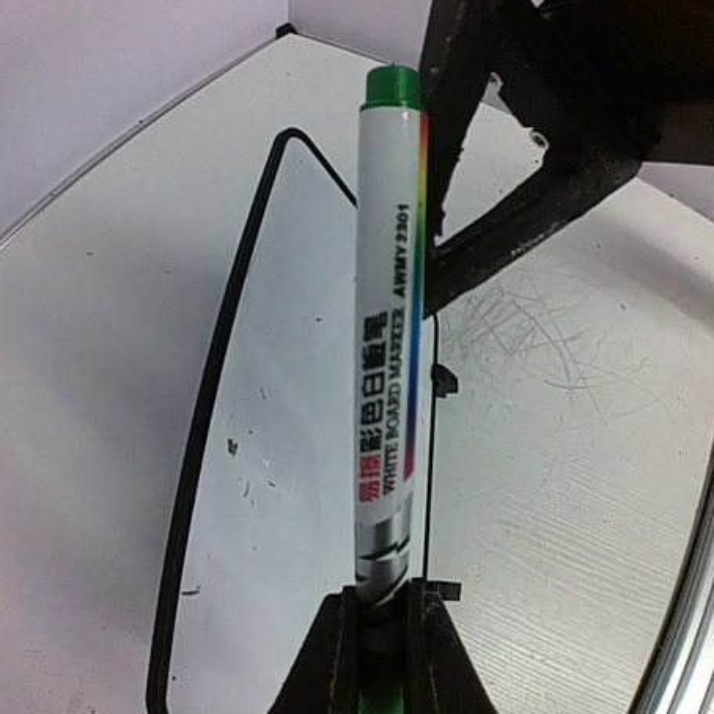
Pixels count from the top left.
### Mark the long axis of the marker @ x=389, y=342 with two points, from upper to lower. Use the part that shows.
x=397, y=66 and x=380, y=617

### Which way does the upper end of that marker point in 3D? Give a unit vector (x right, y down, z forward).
[0.03, -1.00, -0.07]

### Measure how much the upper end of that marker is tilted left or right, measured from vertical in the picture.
Right by 2°

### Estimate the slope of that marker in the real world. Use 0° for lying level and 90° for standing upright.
34°

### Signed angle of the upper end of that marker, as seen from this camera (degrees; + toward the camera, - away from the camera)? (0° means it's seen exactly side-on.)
3

